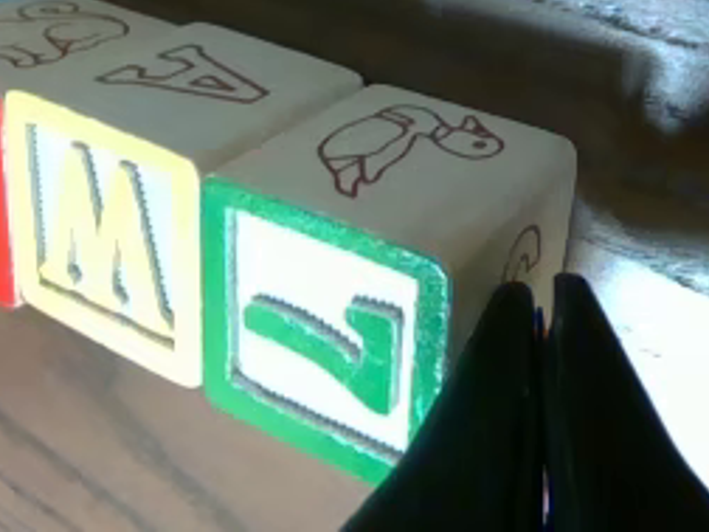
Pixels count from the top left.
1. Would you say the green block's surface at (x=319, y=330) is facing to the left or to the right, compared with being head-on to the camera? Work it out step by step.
Normal (right, down, forward): x=-0.55, y=0.42, z=-0.72
Result: left
